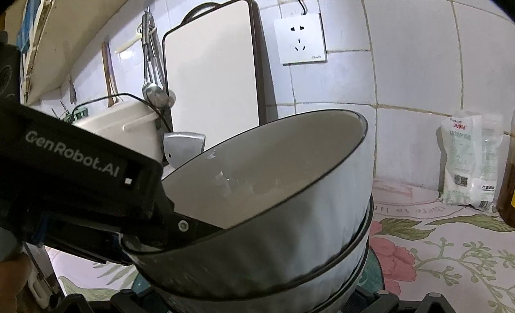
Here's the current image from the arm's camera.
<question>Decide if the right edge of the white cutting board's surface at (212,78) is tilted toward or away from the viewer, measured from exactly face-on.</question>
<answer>Toward</answer>
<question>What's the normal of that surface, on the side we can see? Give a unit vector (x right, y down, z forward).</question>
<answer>(-0.56, 0.20, -0.80)</answer>
